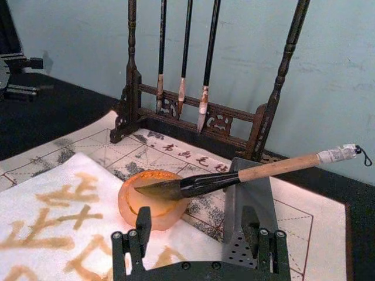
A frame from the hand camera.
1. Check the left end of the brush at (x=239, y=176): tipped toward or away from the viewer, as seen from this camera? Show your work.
Ends: left (x=136, y=198); right (x=361, y=150)
Axis, right to left (right, down, forward): [-0.89, 0.27, 0.37]
Result: away
